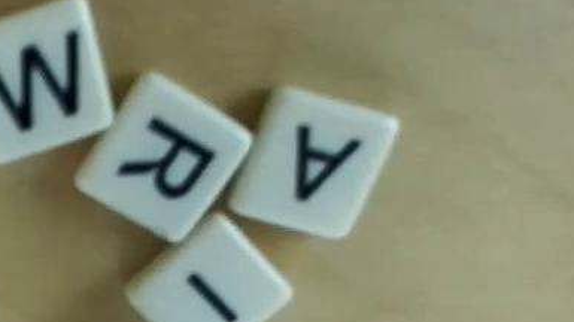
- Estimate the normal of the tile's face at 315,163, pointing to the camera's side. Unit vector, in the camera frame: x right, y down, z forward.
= x=0.28, y=0.30, z=-0.91
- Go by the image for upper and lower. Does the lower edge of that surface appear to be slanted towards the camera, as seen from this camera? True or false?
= false
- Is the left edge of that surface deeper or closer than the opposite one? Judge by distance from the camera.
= closer
